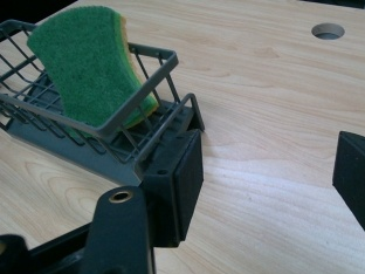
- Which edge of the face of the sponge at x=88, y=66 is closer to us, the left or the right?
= Right
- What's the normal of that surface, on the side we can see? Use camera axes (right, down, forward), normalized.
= [-0.29, 0.11, -0.95]
